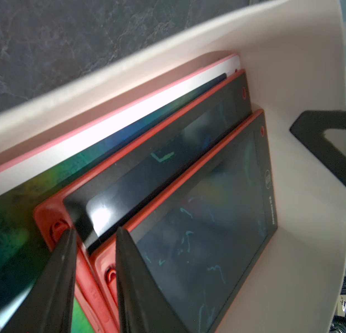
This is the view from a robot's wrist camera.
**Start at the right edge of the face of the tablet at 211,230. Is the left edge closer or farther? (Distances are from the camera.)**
closer

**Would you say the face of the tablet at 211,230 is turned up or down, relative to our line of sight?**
down

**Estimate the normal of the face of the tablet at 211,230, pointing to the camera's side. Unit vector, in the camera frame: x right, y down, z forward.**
[0.78, 0.11, -0.62]

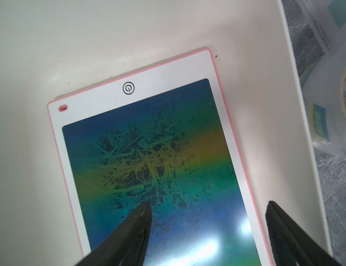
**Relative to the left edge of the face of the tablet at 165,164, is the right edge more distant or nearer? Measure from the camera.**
nearer

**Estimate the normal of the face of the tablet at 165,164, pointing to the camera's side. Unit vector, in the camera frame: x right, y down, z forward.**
[-0.25, -0.01, -0.97]

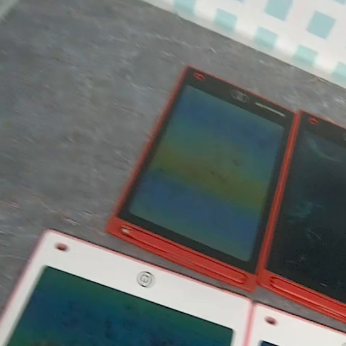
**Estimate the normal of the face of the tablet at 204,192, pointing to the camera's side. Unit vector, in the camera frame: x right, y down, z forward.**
[0.17, -0.64, -0.75]

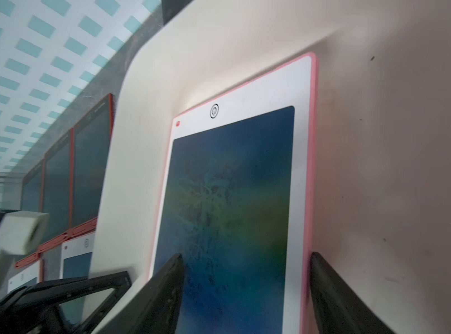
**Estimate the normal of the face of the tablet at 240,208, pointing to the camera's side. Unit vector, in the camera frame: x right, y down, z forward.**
[-0.70, -0.18, -0.70]

